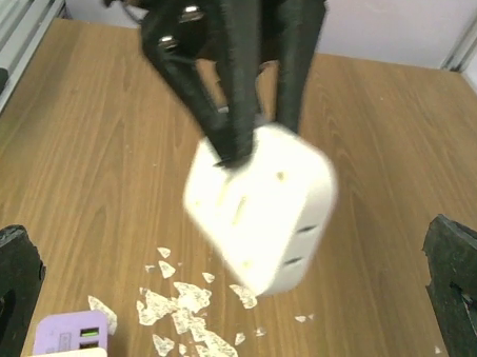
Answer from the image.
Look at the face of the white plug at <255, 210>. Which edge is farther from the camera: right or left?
Left.
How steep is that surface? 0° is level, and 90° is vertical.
68 degrees.
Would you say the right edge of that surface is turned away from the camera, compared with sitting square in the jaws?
No.
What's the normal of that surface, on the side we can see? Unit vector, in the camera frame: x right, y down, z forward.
x=-0.74, y=-0.02, z=-0.67
